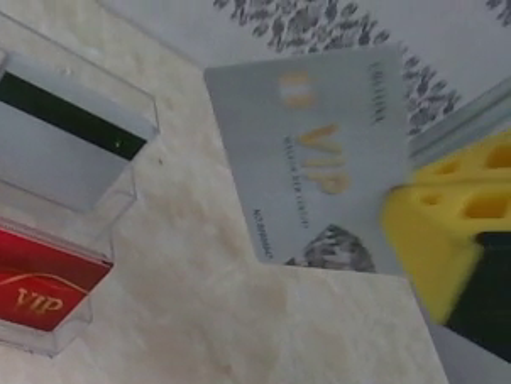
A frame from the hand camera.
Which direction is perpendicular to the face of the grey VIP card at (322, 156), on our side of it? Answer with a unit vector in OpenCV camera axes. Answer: x=0.25, y=0.52, z=-0.82
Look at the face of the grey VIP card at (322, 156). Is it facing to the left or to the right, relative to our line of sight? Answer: To the right.
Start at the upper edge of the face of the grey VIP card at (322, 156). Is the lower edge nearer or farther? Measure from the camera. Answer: Farther.
